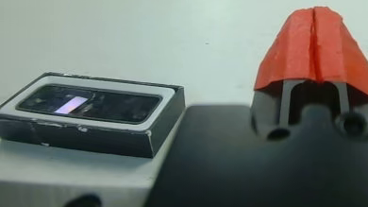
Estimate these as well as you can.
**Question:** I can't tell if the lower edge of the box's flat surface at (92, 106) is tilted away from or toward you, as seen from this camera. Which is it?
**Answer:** Toward

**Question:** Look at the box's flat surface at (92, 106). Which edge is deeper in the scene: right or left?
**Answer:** Left

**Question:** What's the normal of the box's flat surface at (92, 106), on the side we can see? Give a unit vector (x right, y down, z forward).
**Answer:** x=-0.14, y=-0.78, z=-0.61

